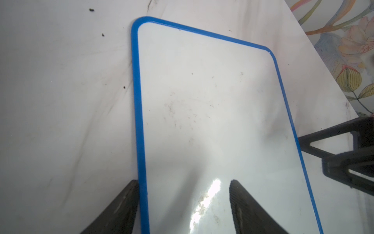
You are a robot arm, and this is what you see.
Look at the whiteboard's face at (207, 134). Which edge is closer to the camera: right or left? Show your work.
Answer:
Normal (right, down, forward): [0.42, -0.22, -0.88]
Result: left
